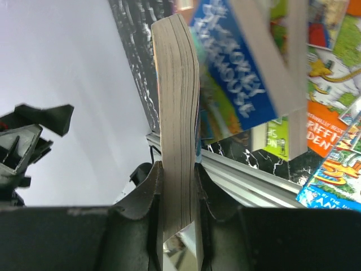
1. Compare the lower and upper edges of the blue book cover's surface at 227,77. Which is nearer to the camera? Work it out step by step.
Normal (right, down, forward): x=-0.88, y=0.33, z=-0.33
Result: The upper edge
